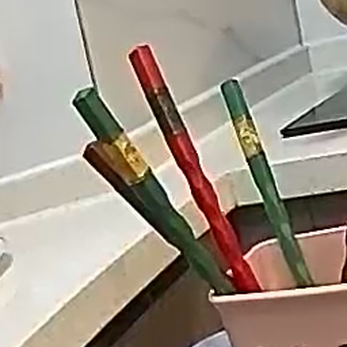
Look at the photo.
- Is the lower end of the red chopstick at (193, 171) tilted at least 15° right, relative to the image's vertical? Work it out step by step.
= Ends: lower (254, 296); upper (136, 46)
Result: yes
